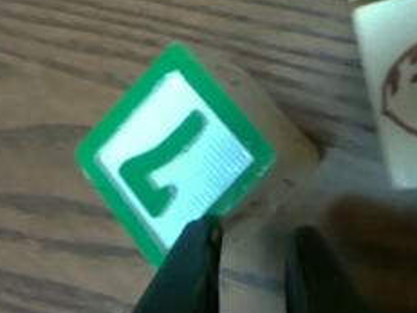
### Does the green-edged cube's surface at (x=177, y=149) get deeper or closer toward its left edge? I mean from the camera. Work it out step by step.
Normal (right, down, forward): x=-0.39, y=-0.02, z=-0.92
Result: deeper

